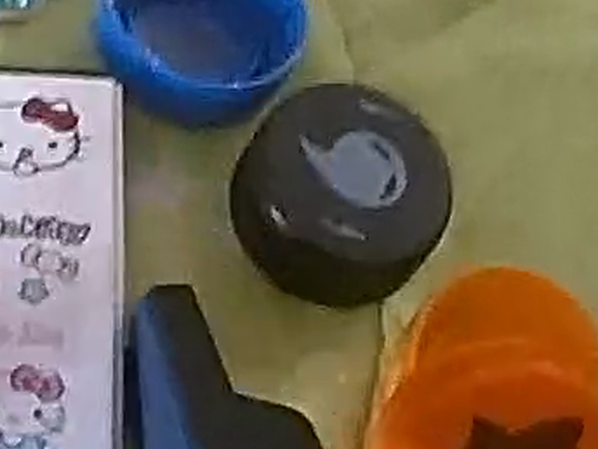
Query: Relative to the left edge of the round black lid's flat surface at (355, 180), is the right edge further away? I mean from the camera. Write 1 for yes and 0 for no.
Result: 1
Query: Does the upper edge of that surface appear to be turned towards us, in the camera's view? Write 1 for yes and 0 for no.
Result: 0
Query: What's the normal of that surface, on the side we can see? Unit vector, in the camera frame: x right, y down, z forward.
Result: x=0.32, y=-0.44, z=-0.84
